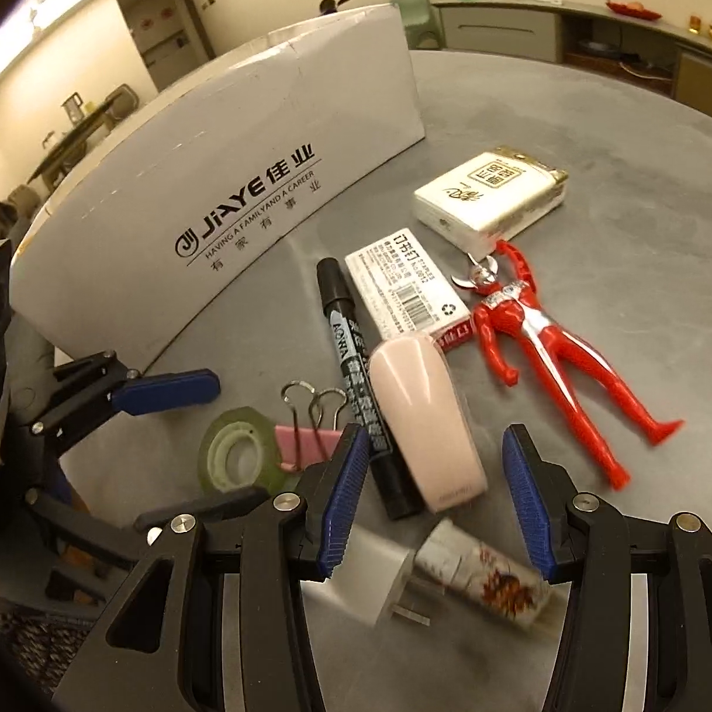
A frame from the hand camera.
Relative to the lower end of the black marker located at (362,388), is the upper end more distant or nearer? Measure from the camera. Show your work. Ends: upper (325,258); lower (406,517)
Axis, lower to upper (right, down, forward): x=-0.24, y=-0.80, z=0.55
Result: More distant.
